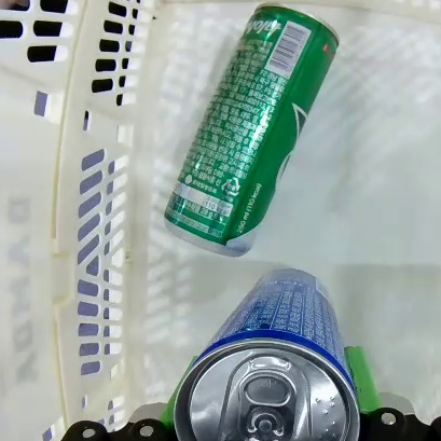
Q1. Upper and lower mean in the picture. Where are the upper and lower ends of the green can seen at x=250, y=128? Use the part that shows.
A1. x=304, y=13 and x=200, y=245

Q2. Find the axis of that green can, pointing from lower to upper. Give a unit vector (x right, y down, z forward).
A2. x=0.38, y=-0.92, z=-0.12

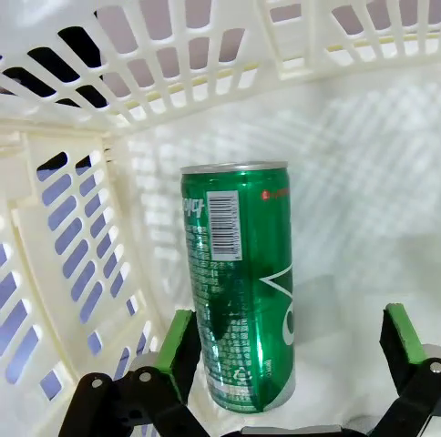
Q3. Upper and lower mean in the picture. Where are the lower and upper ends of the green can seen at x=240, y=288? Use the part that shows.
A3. x=251, y=413 and x=235, y=162

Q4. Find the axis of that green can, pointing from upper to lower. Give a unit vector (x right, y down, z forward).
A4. x=0.05, y=0.99, z=0.15

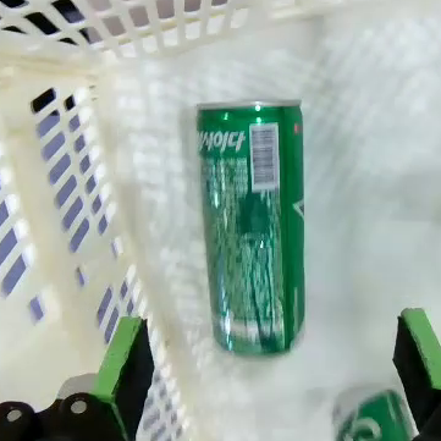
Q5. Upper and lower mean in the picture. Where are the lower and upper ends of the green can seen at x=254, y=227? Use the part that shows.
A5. x=265, y=354 and x=244, y=101

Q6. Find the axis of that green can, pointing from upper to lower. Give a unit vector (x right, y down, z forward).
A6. x=0.10, y=0.95, z=0.30

